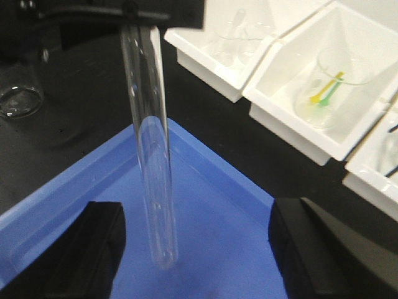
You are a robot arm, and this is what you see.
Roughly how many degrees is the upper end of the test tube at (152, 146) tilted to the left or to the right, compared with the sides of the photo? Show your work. Ends: upper (134, 24); lower (168, 268)
Result: left by 8 deg
